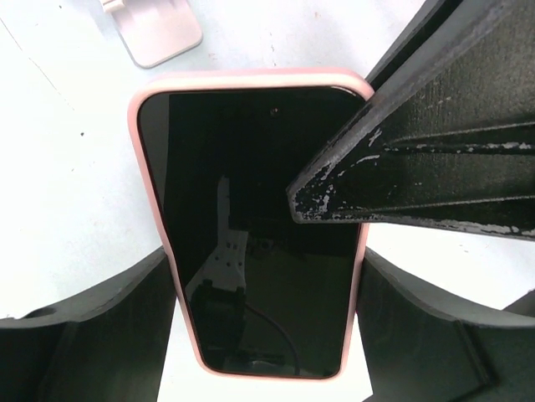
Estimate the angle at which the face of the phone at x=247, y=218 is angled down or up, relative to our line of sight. 30 deg down
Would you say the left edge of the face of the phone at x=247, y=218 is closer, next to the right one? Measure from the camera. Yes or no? no
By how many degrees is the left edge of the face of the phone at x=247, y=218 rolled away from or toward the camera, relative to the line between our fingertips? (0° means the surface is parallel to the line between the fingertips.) 4 deg away from the camera
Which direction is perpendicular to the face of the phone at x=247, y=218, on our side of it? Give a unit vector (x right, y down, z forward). (-0.07, 0.46, -0.89)
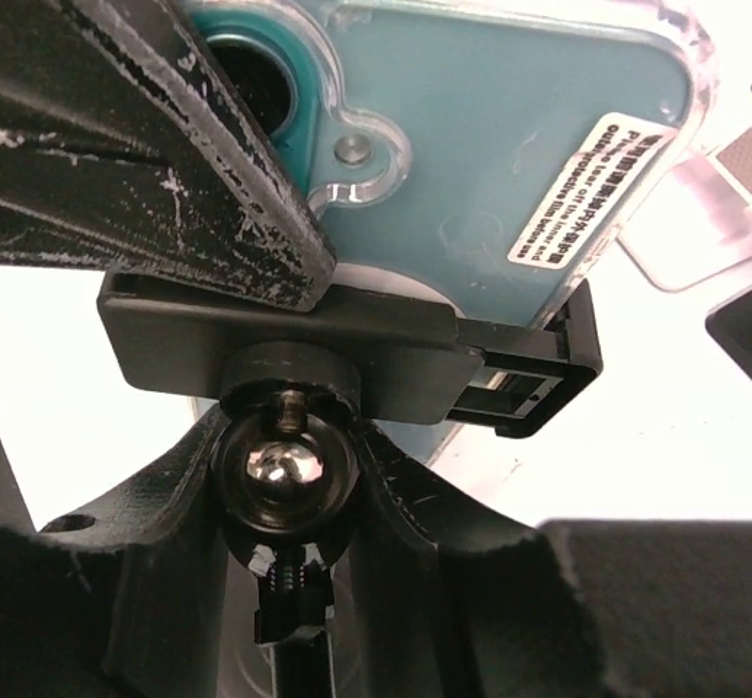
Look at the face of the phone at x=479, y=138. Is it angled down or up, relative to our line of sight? down
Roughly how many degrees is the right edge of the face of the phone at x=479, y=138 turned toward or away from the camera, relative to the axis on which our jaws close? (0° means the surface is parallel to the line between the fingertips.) 9 deg toward the camera
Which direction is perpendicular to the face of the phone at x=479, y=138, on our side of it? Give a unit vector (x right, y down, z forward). (-0.07, 0.84, -0.54)
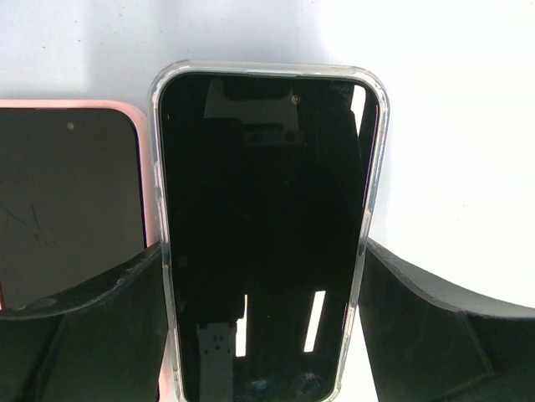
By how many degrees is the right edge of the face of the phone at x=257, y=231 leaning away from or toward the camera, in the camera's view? 3 deg away from the camera
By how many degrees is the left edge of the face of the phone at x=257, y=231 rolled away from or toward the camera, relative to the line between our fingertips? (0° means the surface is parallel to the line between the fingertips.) 5 deg toward the camera
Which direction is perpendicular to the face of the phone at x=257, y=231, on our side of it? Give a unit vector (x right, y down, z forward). (0.08, 0.29, -0.95)
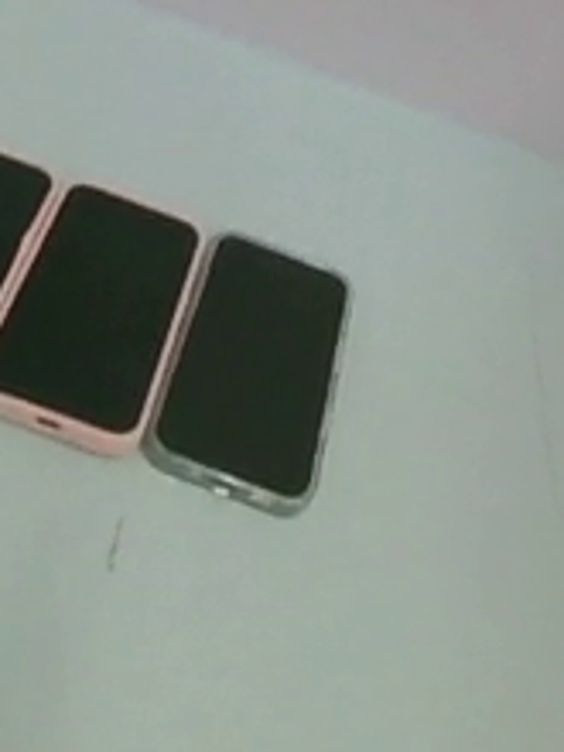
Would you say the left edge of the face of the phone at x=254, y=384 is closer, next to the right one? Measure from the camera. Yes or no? yes
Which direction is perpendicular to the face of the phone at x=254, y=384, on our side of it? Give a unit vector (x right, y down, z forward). (0.33, -0.64, -0.69)
